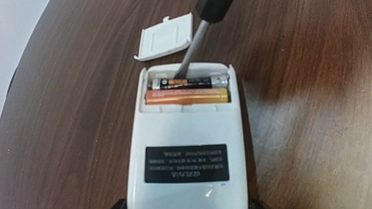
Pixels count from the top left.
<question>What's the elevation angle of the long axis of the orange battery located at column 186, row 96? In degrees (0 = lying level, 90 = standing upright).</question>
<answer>29 deg.</answer>
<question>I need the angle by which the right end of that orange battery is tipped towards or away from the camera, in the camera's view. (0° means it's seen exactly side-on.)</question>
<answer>1 deg away.</answer>
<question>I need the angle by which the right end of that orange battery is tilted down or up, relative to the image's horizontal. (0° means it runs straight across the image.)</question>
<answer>2 deg up.</answer>
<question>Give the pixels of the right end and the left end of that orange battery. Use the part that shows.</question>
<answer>column 228, row 95 and column 145, row 98</answer>
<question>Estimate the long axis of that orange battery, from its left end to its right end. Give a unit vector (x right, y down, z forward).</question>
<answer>x=1.00, y=-0.04, z=0.01</answer>
